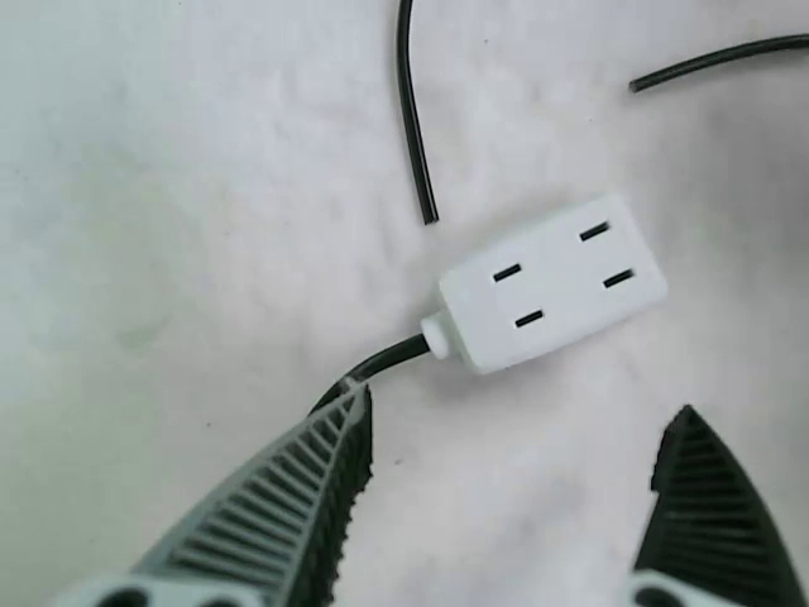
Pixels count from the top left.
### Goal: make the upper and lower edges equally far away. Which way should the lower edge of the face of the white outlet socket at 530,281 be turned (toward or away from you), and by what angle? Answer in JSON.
{"turn": "away", "degrees": 6}

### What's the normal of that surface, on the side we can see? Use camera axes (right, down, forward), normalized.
[-0.16, -0.06, -0.99]

